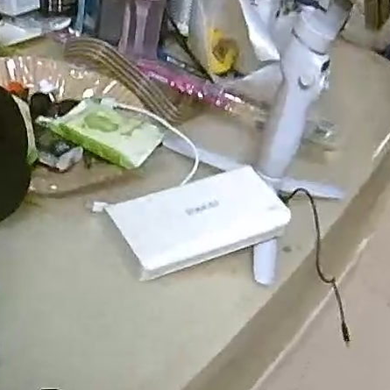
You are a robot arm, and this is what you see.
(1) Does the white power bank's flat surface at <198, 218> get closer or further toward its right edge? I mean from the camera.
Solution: further
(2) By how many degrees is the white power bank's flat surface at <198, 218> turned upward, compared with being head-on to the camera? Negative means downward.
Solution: 46
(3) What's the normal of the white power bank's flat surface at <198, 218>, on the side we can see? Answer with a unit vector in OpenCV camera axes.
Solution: x=0.17, y=-0.73, z=-0.66
